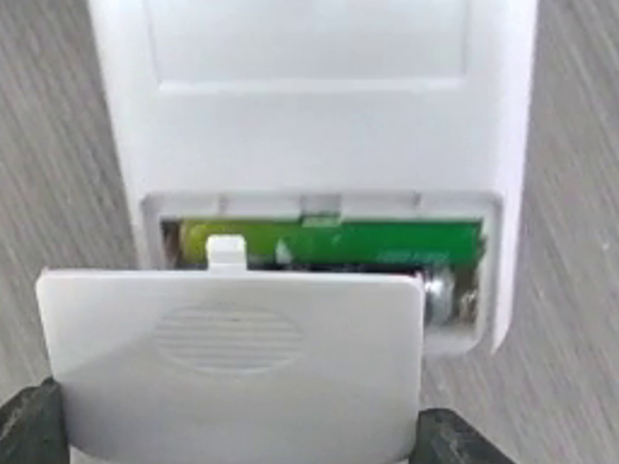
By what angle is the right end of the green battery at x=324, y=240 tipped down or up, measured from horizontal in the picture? 3° down
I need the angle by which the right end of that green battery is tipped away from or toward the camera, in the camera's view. 3° away
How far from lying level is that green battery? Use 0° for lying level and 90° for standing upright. 9°
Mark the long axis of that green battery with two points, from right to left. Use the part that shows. x=482, y=250 and x=167, y=231
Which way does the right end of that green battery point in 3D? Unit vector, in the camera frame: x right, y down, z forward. [1.00, 0.06, 0.04]
